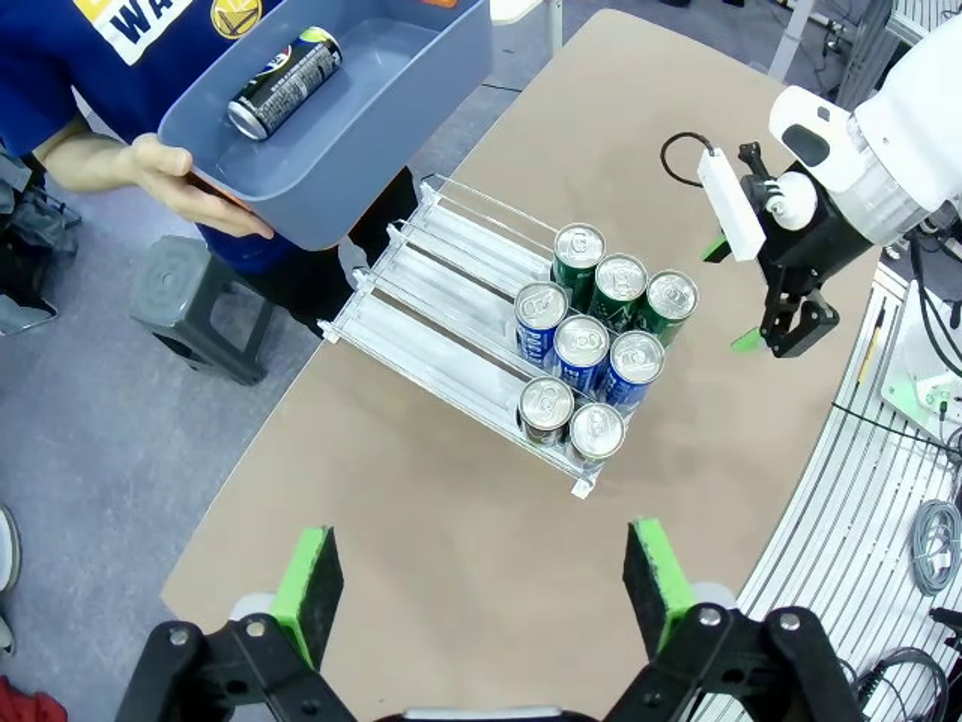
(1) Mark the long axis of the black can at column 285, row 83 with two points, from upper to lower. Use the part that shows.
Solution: column 332, row 37 and column 240, row 131
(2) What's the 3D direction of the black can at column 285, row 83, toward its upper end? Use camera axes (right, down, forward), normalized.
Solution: x=0.54, y=-0.82, z=0.18
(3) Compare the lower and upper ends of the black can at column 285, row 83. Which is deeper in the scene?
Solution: upper
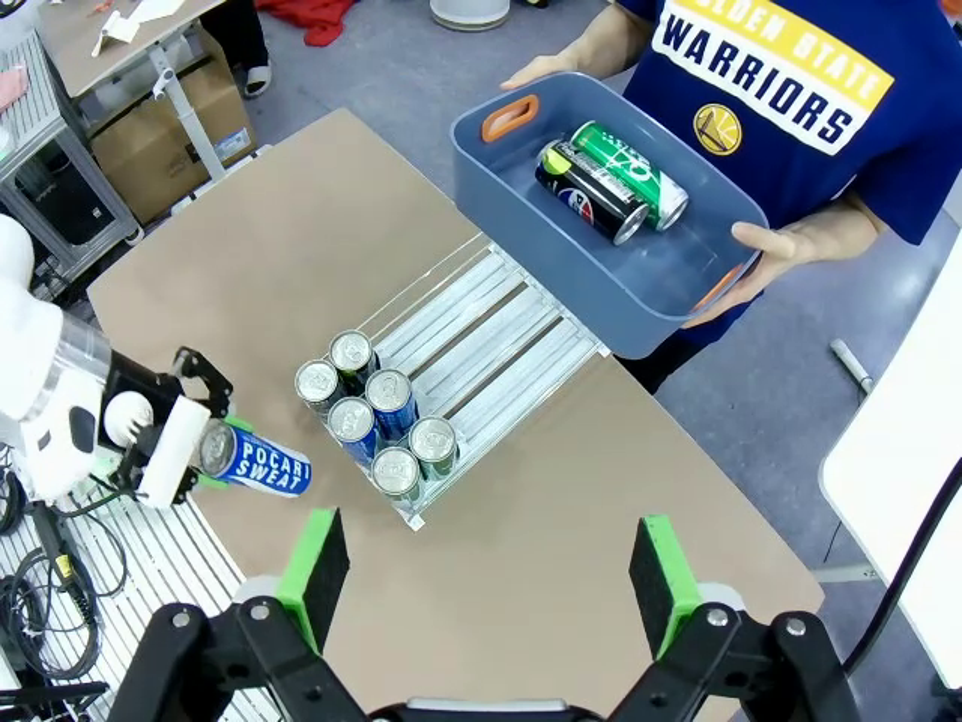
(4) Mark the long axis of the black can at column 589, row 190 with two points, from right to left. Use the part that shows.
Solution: column 636, row 230 and column 541, row 152
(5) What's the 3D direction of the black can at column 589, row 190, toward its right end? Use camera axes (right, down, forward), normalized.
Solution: x=0.68, y=0.69, z=-0.23
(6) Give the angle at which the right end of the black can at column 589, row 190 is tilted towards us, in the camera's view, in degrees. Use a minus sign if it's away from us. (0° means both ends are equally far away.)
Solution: 17
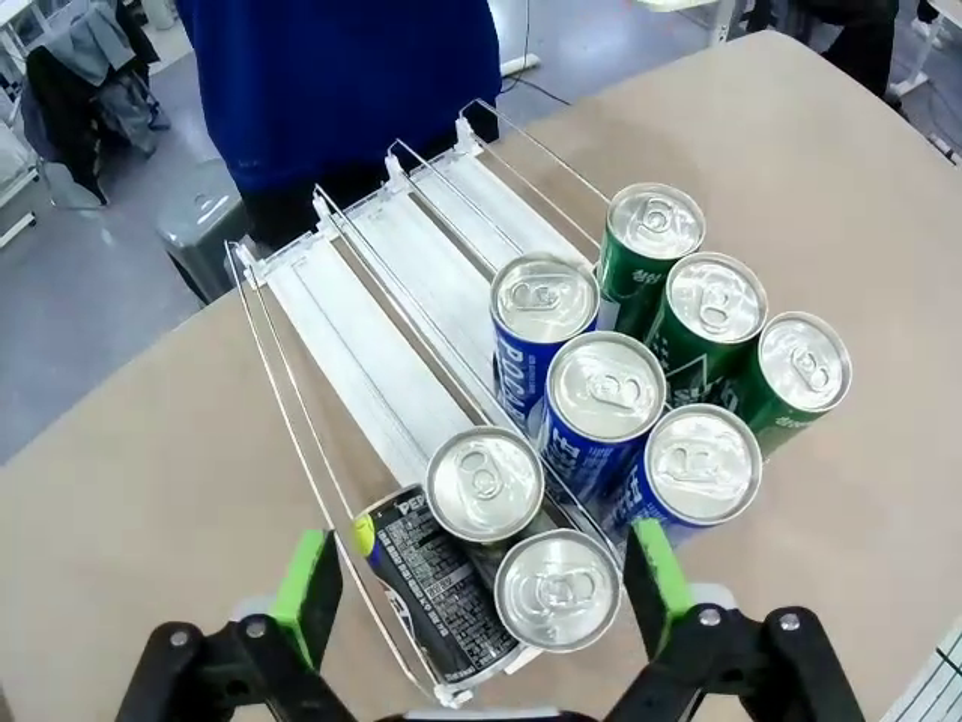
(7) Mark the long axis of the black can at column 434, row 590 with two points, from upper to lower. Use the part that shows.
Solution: column 384, row 499 and column 487, row 678
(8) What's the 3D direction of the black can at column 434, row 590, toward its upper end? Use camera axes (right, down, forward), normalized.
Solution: x=-0.50, y=-0.82, z=0.29
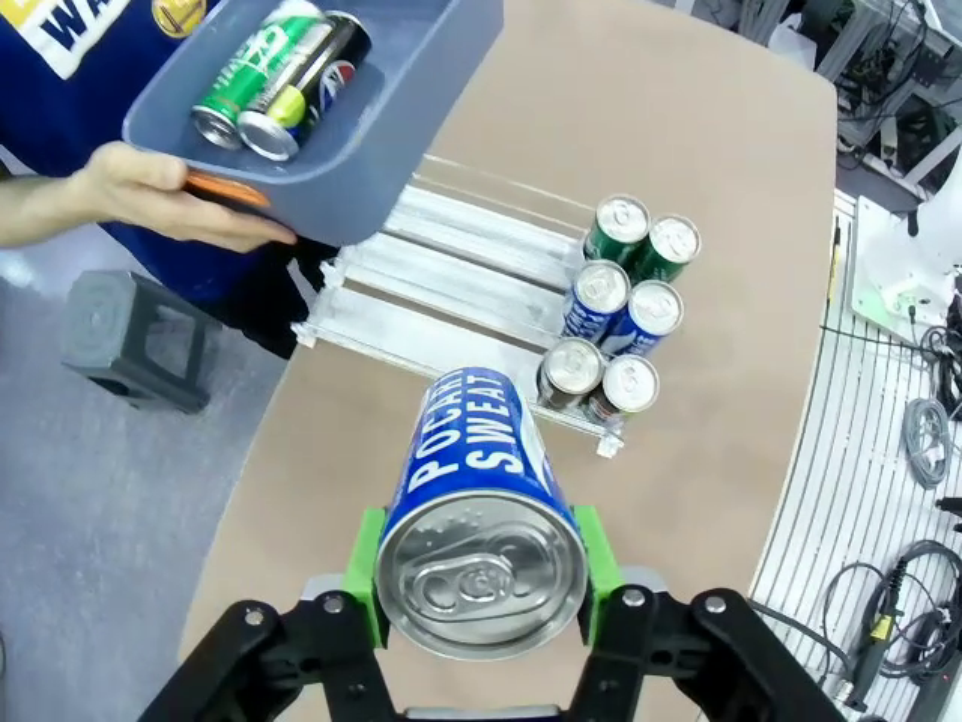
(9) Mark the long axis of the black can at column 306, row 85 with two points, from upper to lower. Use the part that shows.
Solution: column 361, row 22 and column 255, row 151
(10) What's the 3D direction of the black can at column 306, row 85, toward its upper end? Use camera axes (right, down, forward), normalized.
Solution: x=0.44, y=-0.87, z=0.21
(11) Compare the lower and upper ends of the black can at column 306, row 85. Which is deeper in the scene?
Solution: upper
